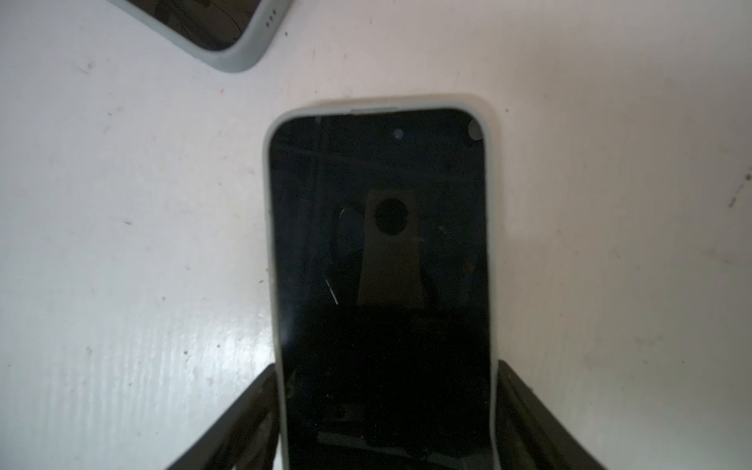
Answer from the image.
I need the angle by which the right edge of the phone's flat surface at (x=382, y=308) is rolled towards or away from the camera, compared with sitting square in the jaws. 1 degree towards.
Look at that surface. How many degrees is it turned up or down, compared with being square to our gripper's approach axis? 25 degrees up.
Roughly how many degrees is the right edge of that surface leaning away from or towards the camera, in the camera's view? 1 degree towards.
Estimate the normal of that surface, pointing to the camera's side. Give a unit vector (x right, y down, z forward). (-0.04, 0.05, -1.00)
